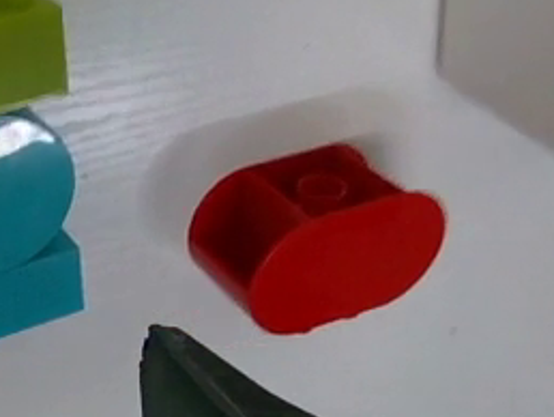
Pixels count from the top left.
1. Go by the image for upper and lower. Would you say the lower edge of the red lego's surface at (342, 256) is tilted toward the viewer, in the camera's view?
No
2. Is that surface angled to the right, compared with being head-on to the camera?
Yes
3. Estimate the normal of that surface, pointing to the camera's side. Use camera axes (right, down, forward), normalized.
[0.57, 0.47, -0.67]
